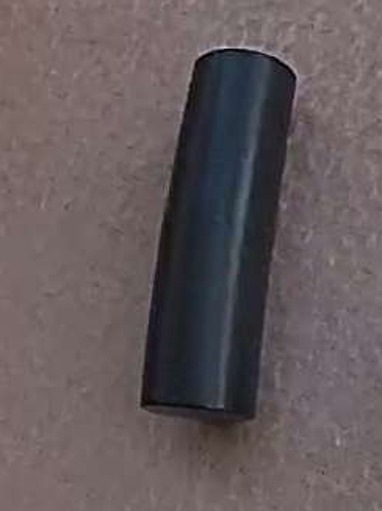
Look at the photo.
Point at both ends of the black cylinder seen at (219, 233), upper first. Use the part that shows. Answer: (253, 49) and (197, 420)
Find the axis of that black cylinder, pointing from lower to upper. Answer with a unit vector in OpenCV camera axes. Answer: [0.15, -0.97, 0.22]
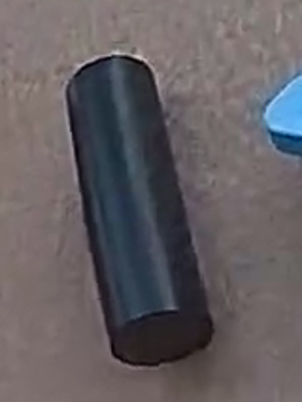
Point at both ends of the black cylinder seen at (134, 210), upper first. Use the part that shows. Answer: (108, 56) and (165, 362)
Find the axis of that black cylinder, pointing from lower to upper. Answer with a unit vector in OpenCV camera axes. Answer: [-0.17, -0.81, 0.56]
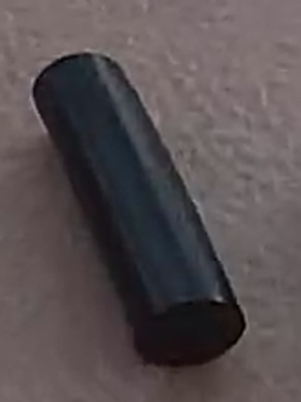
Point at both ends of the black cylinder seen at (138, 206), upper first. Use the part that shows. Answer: (62, 58) and (205, 360)
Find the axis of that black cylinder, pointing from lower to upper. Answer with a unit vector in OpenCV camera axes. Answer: [-0.32, -0.74, 0.60]
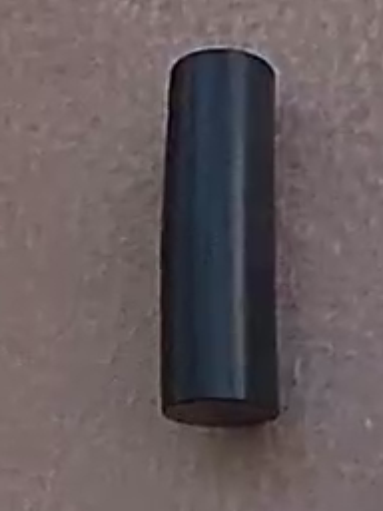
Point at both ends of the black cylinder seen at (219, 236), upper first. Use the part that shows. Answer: (225, 49) and (222, 424)
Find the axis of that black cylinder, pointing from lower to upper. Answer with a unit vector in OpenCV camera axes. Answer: [0.02, -0.94, 0.33]
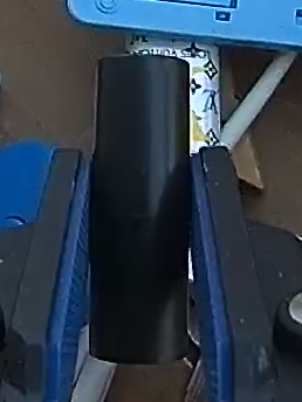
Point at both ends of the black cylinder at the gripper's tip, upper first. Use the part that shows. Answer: (147, 54) and (131, 363)
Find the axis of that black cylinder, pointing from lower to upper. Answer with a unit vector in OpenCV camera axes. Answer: [0.05, -1.00, 0.01]
